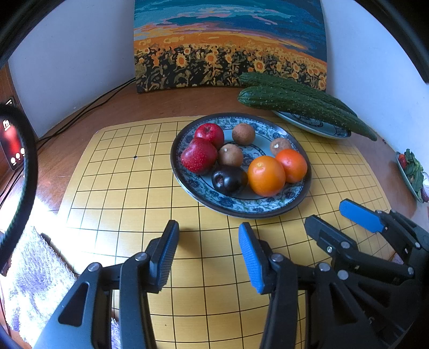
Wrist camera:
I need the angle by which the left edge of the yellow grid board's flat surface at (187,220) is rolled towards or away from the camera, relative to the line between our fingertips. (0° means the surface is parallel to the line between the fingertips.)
0°
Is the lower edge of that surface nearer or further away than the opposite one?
Nearer
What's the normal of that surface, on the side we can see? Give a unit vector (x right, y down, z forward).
x=0.05, y=-0.64, z=-0.77
